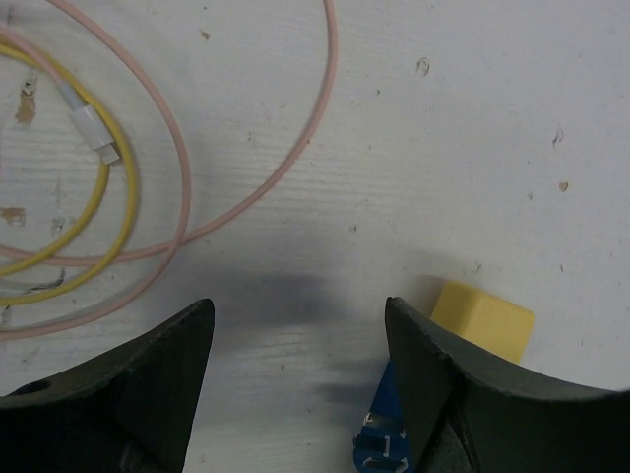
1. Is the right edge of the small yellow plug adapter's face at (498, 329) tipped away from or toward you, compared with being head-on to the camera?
Away from me.
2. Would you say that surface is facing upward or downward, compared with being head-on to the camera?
Downward.
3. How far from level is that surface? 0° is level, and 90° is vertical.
3 degrees.
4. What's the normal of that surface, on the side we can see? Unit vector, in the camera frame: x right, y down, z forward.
[0.32, 0.08, -0.94]
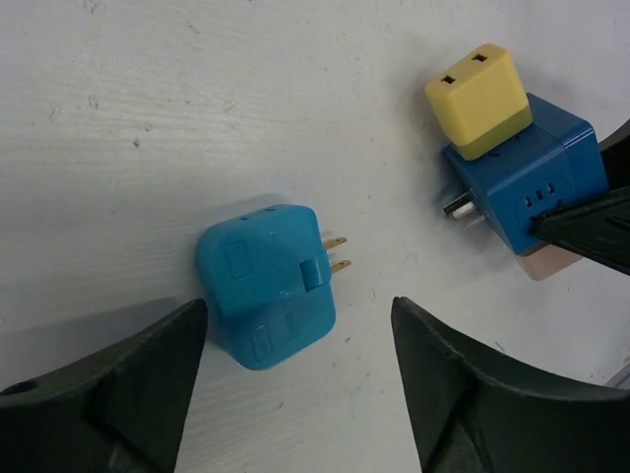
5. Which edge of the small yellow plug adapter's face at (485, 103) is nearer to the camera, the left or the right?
The left edge.
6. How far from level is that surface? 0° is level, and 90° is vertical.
35 degrees.
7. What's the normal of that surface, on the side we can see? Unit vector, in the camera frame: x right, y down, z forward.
[0.10, 0.48, -0.87]
